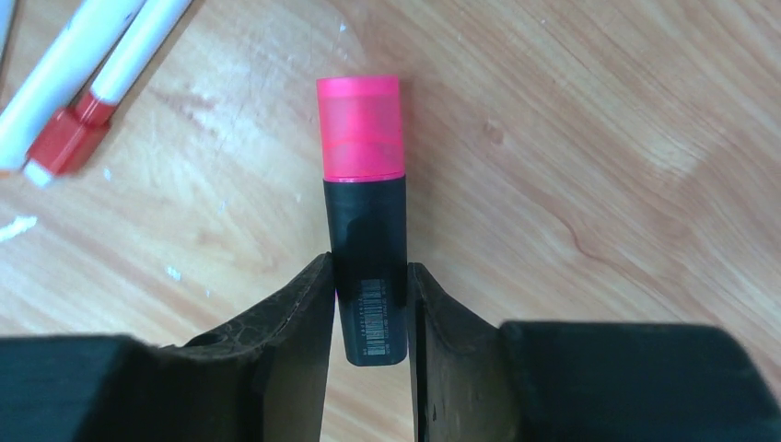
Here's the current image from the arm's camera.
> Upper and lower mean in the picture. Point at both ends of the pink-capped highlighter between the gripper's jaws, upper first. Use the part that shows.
(359, 77) and (374, 365)
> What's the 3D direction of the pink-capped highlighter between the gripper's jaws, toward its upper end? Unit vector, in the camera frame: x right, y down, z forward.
x=-0.03, y=-0.94, z=-0.35
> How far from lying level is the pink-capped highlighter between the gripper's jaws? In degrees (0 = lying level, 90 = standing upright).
0°.
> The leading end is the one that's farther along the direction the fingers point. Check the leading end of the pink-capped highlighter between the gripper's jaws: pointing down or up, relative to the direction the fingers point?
Up.
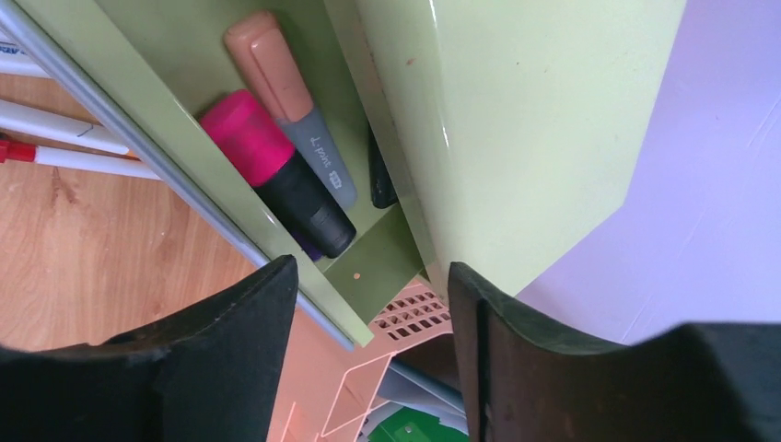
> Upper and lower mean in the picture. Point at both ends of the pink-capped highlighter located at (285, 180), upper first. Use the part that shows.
(221, 101) and (343, 251)
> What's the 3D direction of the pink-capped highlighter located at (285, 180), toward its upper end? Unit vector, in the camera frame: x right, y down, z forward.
x=-0.37, y=-0.61, z=-0.70
